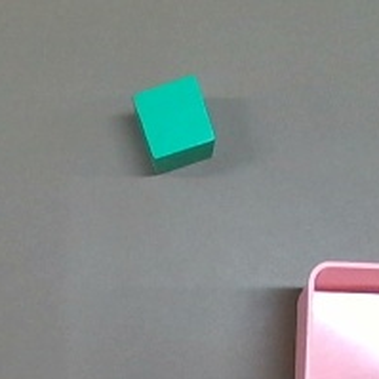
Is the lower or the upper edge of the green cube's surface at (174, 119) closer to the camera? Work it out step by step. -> Normal (right, down, forward): [-0.11, -0.13, -0.99]
Result: Lower
